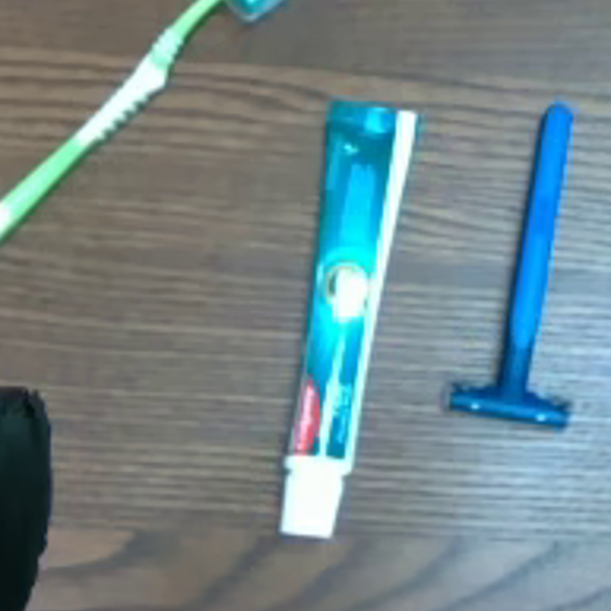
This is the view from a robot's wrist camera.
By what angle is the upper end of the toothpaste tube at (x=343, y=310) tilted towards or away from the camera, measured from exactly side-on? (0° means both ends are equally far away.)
Away by 8°.
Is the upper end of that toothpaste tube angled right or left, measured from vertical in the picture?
Right.
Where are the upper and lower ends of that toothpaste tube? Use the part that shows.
(x=378, y=105) and (x=305, y=535)
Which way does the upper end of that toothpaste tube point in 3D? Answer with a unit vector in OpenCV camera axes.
[0.16, -0.98, 0.14]
